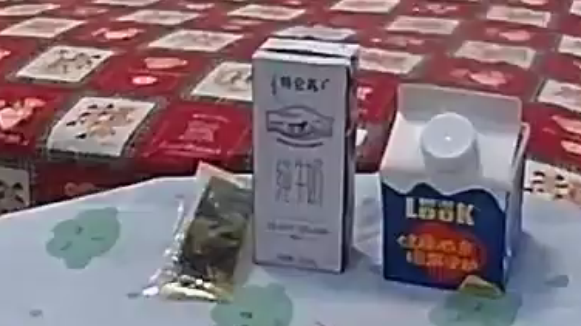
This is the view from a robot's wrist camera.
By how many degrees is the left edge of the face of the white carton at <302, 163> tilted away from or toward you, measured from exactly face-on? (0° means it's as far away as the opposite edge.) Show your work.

Normal (right, down, forward): (-0.22, 0.37, -0.90)
Result: away by 13 degrees

